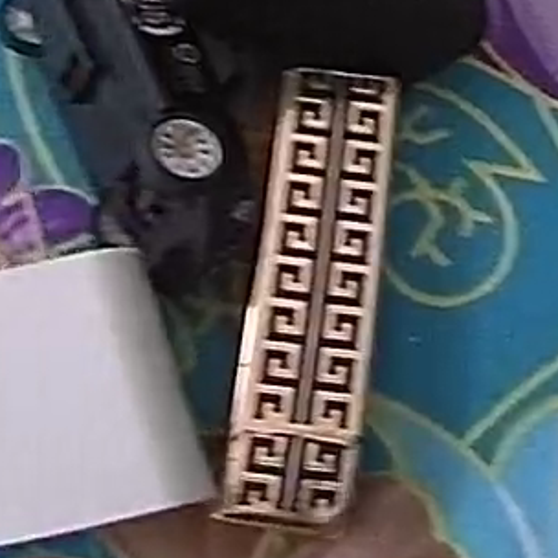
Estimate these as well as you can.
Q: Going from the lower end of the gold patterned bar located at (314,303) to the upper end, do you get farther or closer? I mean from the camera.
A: farther
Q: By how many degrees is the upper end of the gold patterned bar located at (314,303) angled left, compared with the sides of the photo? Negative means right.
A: -9
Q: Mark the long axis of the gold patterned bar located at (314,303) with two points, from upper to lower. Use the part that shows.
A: (345,74) and (277,529)
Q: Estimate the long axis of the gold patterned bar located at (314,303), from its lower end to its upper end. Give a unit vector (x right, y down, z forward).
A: (0.14, -0.96, 0.26)
